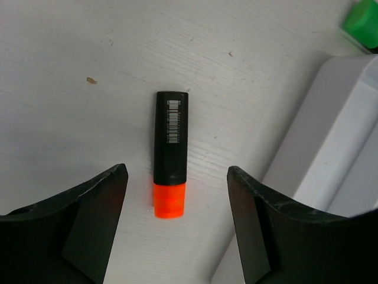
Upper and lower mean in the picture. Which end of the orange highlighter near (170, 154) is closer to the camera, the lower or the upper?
The upper end
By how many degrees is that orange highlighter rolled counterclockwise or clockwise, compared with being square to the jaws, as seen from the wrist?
Clockwise by 4°
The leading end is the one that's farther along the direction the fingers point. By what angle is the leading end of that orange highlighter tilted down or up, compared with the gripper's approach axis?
Up by 53°
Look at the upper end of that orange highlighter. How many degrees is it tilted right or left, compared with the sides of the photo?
Right by 2°
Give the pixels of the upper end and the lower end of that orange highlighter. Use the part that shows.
(173, 91) and (168, 218)
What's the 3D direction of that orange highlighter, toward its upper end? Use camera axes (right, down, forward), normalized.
[0.06, -0.97, -0.23]
